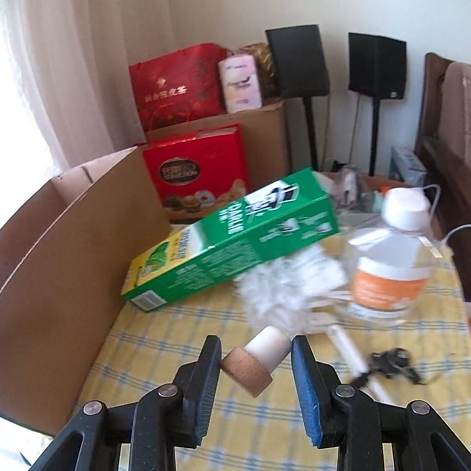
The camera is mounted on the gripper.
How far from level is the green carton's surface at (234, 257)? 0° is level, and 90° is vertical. 88°
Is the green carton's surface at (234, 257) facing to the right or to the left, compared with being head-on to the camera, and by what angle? 0°
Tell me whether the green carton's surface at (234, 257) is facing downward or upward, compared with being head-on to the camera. down
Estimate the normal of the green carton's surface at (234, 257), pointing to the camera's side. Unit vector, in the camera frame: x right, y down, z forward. (0.01, 0.60, -0.80)
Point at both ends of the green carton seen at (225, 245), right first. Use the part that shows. (330, 197) and (123, 299)
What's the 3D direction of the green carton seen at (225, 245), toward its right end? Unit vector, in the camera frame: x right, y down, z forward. (0.86, -0.42, -0.29)
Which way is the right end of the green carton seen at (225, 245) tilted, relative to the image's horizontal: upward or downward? up
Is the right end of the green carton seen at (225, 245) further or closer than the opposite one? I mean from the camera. closer
